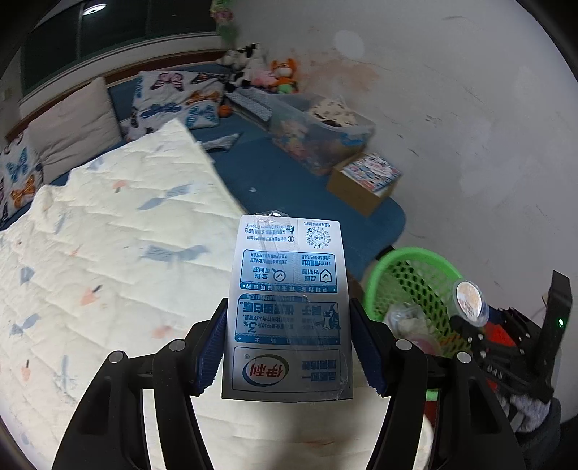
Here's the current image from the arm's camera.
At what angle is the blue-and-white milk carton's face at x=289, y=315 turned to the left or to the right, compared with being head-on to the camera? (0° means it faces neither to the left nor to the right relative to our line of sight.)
6° to the right
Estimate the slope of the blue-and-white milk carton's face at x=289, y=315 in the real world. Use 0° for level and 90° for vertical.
6°
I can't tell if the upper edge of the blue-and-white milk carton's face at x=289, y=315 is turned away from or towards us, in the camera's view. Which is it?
away from us
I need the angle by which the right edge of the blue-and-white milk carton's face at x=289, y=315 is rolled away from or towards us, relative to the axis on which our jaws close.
5° away from us
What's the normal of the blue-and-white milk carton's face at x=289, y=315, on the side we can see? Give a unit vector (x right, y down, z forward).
[0.11, -0.55, -0.83]
